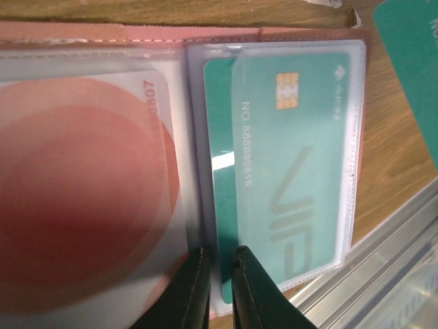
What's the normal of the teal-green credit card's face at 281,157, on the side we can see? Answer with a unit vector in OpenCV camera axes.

[0.47, 0.22, -0.85]

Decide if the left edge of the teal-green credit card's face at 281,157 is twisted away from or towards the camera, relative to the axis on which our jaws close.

towards

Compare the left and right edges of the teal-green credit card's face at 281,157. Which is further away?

right

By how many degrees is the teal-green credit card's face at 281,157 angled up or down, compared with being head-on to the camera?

15 degrees down

